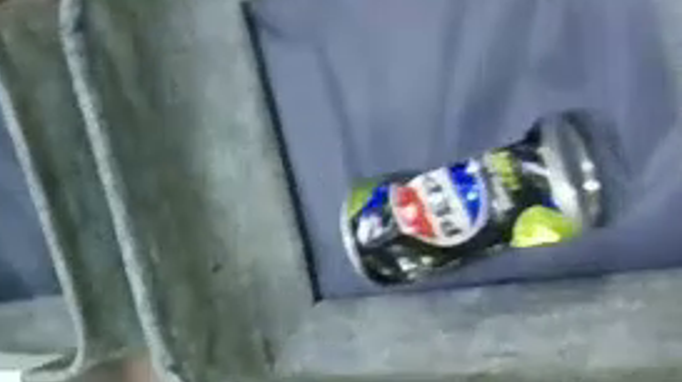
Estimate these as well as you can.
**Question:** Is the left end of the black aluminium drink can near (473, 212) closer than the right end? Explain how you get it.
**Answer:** Ends: left (346, 250); right (597, 172)
Axis, right to left (right, down, forward): x=-0.80, y=0.28, z=0.53
Result: No.

